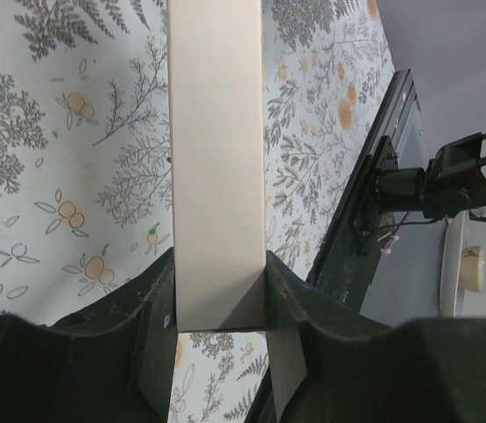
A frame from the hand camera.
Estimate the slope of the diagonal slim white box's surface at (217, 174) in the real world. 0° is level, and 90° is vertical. 42 degrees
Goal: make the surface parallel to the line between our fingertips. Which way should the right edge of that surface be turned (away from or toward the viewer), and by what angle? Turn it toward the viewer by 5 degrees
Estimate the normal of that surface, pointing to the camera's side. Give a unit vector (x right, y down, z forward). [0.14, 0.03, -0.99]
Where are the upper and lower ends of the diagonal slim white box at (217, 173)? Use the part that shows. (215, 0) and (220, 331)
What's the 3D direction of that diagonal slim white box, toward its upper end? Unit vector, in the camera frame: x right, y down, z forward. [-0.01, -1.00, -0.04]
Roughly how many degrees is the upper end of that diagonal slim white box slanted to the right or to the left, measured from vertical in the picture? To the left by 1 degree
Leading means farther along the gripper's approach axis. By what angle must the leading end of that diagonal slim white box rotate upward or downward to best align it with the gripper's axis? Turn it downward by 42 degrees
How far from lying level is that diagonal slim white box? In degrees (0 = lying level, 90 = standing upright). 2 degrees
